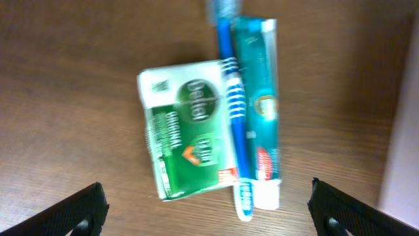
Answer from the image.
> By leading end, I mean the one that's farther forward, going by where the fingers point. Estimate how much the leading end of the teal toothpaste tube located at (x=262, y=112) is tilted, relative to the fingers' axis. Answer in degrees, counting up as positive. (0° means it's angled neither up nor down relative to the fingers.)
61
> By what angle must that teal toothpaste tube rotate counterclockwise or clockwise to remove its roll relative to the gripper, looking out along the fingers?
Turn it 4 degrees clockwise.
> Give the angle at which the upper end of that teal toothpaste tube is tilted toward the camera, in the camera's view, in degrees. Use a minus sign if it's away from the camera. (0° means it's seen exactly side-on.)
-4
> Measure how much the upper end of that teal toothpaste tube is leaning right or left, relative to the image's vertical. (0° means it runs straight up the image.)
4 degrees left.
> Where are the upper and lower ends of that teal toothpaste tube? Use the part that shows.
(x=255, y=14) and (x=268, y=209)
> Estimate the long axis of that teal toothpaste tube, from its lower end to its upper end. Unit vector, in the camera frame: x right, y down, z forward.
[-0.05, -1.00, 0.05]
